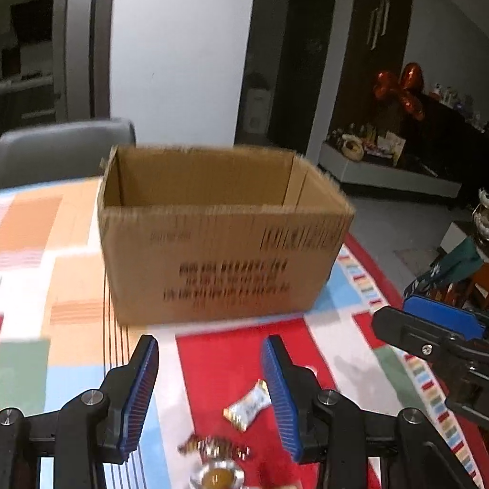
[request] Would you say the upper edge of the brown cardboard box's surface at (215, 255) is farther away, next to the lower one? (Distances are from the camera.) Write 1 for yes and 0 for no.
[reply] 0
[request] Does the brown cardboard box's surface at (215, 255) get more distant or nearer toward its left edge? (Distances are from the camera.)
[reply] Nearer.
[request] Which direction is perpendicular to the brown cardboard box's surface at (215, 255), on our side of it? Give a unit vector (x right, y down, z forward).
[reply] [0.24, 0.64, -0.73]
